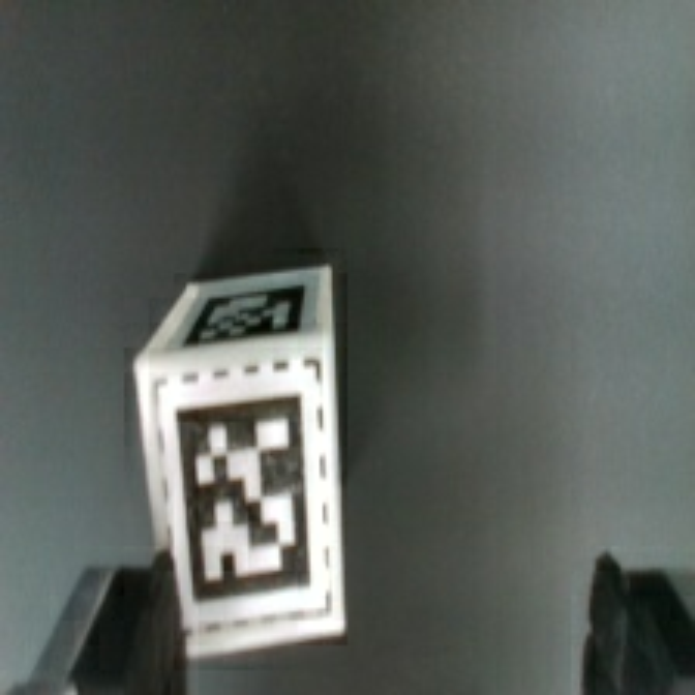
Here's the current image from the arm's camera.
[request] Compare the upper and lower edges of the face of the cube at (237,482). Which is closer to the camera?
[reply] The upper edge
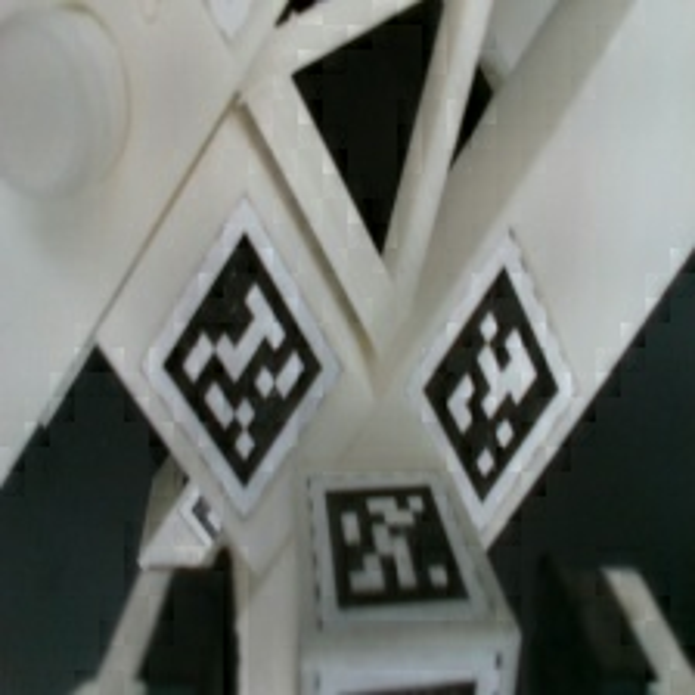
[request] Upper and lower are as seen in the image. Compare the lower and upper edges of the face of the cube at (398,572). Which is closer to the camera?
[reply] The lower edge
